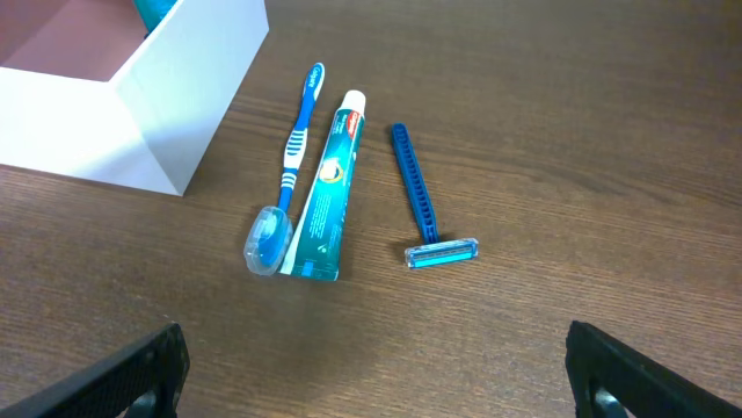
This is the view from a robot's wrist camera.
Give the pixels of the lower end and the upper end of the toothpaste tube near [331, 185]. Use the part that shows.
[306, 279] and [357, 91]
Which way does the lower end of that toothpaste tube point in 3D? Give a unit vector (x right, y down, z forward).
[-0.18, 0.88, -0.44]
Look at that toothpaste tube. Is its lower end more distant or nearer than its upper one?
nearer
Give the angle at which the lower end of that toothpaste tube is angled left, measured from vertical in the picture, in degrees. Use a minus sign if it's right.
15
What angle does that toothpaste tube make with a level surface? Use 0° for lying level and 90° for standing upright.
6 degrees
